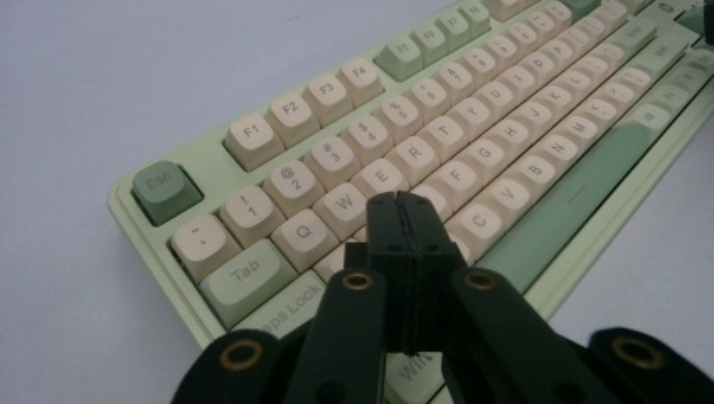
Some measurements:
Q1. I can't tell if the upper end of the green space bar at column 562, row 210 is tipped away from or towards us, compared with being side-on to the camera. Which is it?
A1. away from us

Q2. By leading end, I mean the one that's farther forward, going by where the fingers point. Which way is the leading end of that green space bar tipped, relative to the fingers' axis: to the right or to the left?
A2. to the right

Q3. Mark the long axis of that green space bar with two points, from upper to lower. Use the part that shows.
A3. column 638, row 126 and column 496, row 283

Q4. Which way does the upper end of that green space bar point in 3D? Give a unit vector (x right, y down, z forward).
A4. (0.73, -0.56, 0.39)

